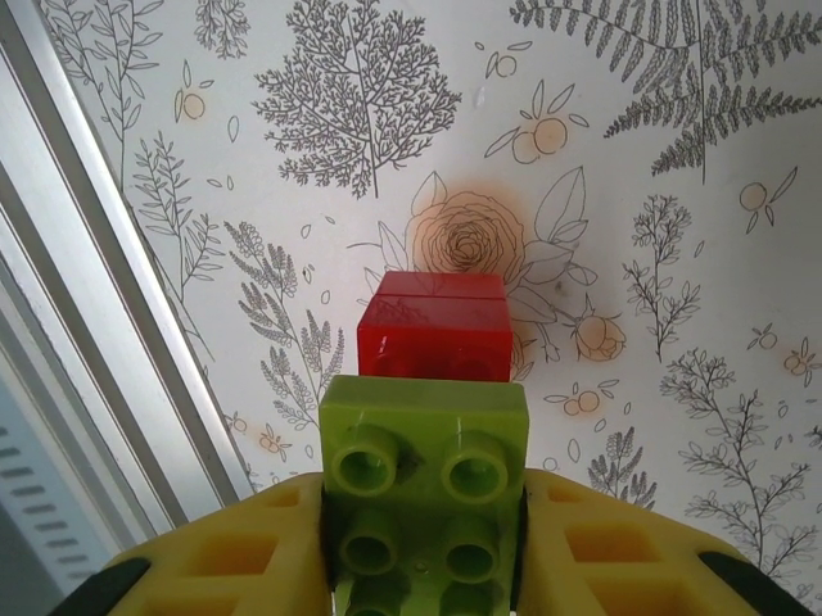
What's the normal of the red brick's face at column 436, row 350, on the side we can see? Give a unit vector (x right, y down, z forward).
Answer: (-0.13, 0.26, -0.96)
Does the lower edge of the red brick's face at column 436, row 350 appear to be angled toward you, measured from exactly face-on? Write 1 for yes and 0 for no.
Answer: 0
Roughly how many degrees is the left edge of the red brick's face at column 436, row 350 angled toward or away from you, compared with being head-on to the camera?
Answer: Away by 5 deg.
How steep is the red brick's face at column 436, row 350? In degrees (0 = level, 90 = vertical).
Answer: 7 deg.
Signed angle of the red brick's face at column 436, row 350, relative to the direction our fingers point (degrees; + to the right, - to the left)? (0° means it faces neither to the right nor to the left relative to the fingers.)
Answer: -7
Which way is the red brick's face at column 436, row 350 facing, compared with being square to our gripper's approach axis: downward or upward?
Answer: Up.
